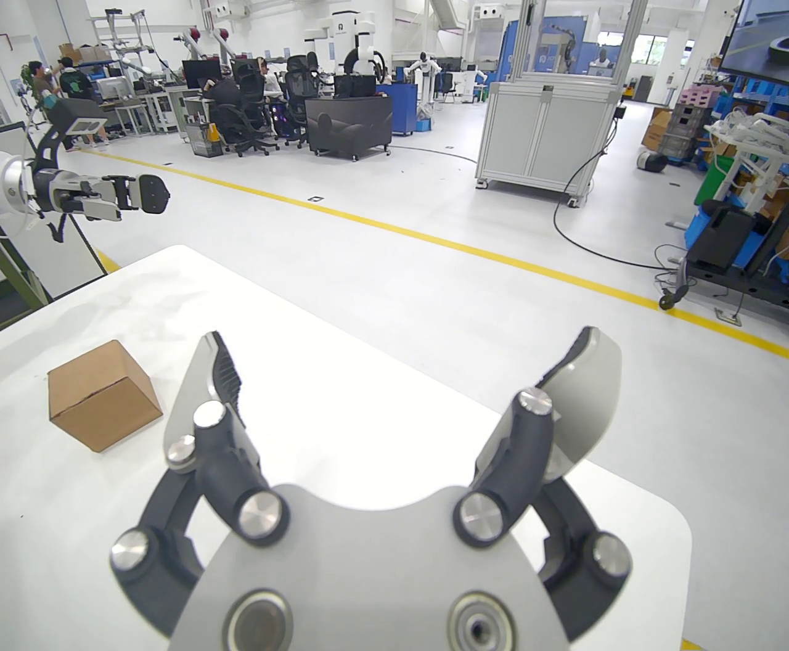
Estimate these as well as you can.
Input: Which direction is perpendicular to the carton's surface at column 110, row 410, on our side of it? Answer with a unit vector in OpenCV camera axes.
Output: x=0.74, y=0.44, z=-0.51
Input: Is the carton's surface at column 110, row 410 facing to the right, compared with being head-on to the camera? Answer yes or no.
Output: Yes
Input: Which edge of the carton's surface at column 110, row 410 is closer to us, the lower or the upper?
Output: The upper edge
